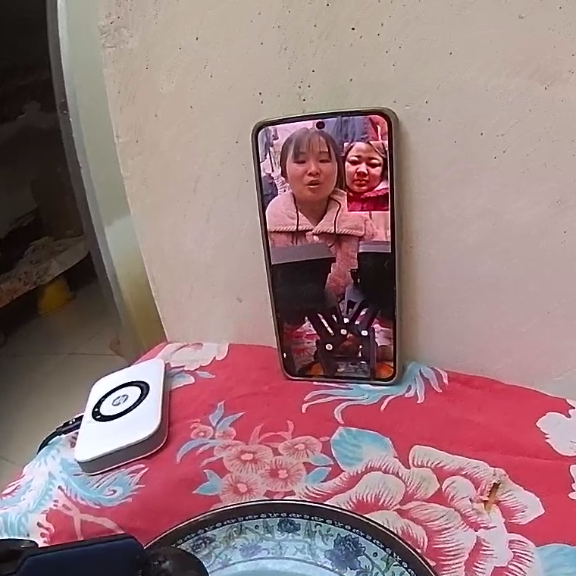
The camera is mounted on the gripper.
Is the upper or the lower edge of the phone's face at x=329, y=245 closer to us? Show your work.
Normal (right, down, forward): (-0.35, 0.30, -0.89)
Result: Upper.
